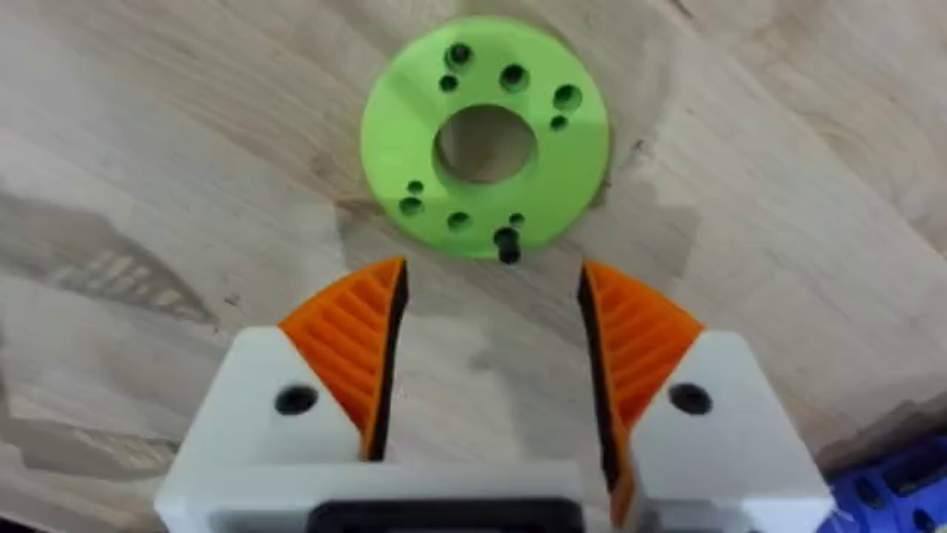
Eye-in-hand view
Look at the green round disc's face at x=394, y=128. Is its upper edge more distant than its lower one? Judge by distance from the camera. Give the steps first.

Normal (right, down, forward): x=0.06, y=0.59, z=-0.81
Result: No

